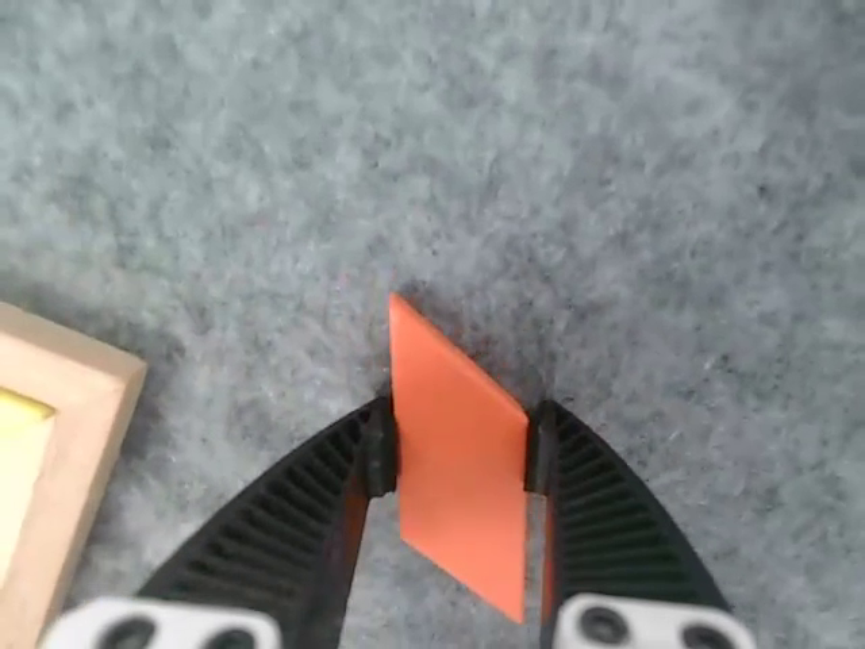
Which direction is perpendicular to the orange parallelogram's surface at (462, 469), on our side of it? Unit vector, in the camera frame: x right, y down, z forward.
(-0.08, 0.35, -0.93)
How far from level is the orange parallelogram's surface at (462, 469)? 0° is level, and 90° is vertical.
8°
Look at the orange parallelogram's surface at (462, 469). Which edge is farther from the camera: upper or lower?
The lower edge
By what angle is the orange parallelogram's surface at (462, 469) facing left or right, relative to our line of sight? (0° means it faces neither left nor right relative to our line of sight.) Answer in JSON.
{"direction": "left", "degrees": 3}
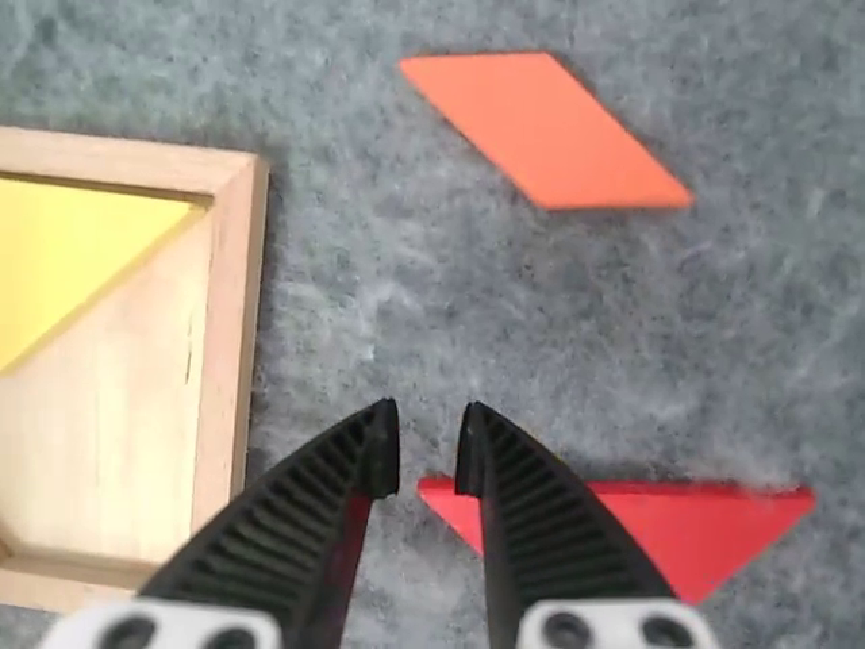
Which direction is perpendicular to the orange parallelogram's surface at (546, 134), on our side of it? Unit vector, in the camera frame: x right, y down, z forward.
(-0.07, 0.09, -0.99)
